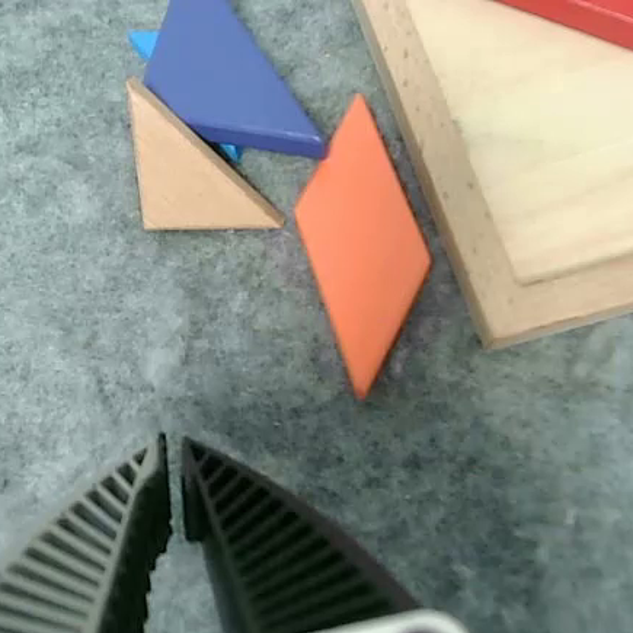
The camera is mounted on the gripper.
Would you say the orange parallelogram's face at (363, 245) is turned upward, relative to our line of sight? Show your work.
Normal (right, down, forward): (-0.33, -0.27, -0.91)
Result: Yes.
